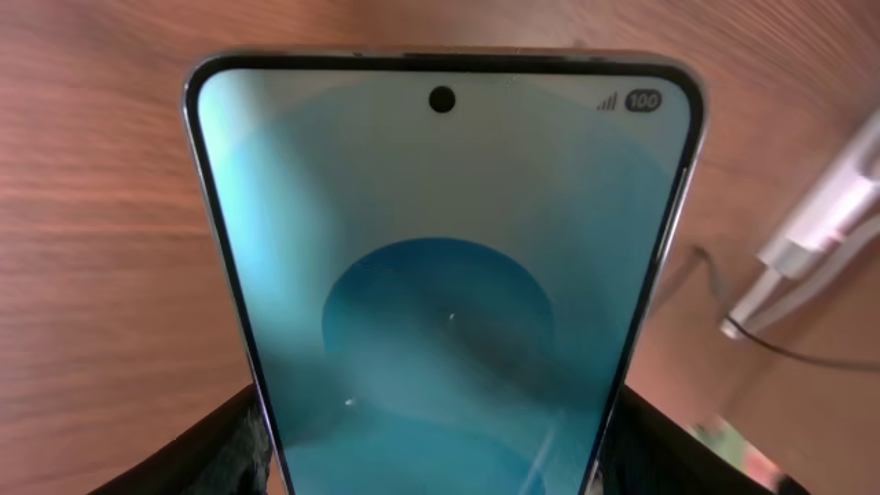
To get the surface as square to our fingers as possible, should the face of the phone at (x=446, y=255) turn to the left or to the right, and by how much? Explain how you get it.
Normal (right, down, forward): (0.00, 0.47, -0.88)
Fingers: (0.00, -0.44, 0.90)
Result: 0°
